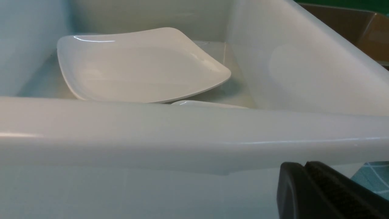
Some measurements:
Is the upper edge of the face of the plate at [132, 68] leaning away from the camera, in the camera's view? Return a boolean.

True

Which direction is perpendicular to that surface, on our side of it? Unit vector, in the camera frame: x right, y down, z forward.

[0.10, -0.81, -0.58]

